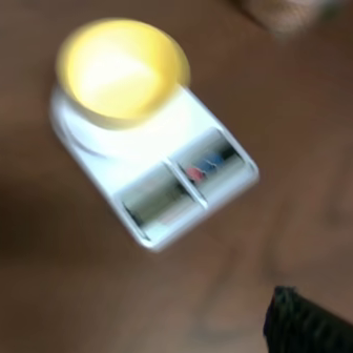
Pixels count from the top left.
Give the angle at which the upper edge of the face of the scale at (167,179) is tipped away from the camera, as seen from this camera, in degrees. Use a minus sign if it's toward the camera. 18
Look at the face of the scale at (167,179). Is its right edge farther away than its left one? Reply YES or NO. YES
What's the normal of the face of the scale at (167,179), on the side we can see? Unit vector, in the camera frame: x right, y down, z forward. x=0.23, y=-0.32, z=-0.92
